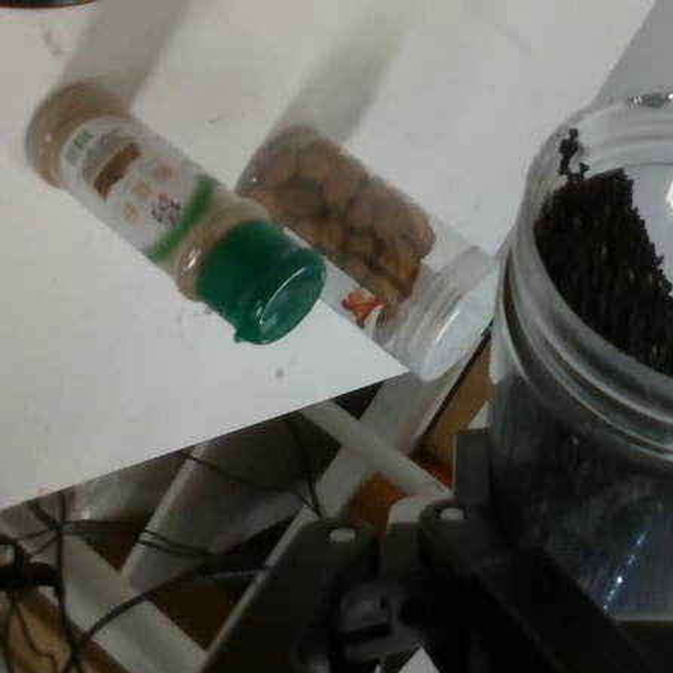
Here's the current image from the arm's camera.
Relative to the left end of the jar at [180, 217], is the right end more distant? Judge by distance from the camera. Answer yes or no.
No
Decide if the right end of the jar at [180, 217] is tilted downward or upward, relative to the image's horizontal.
Downward
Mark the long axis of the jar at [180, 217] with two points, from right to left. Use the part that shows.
[305, 316] and [39, 106]
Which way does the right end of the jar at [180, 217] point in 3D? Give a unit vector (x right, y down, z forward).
(0.74, 0.59, -0.32)
